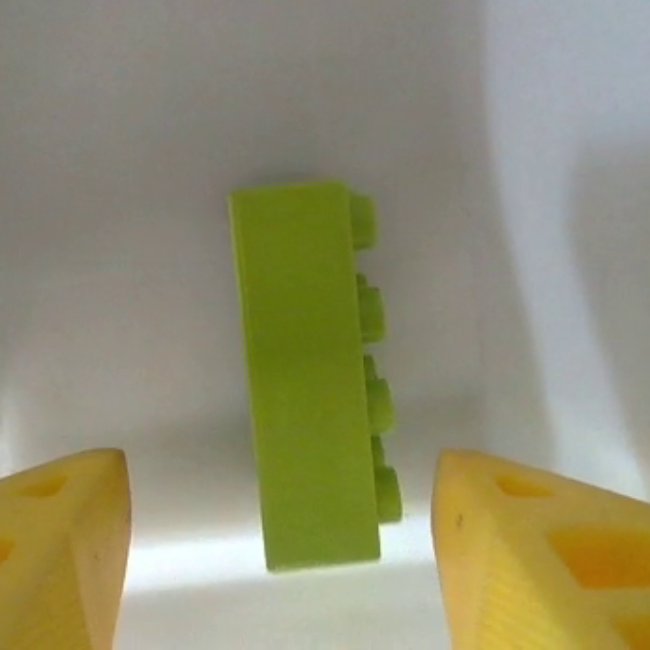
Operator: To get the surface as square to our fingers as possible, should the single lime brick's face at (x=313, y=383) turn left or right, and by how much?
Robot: Turn it 2° right
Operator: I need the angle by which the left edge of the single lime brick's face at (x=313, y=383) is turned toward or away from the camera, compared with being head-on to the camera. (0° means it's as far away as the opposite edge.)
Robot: 1° toward the camera
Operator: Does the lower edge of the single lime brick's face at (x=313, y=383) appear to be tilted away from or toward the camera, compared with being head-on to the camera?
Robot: Away from the camera
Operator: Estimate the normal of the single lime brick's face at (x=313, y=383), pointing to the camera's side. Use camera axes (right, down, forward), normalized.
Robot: (0.04, 0.21, -0.98)
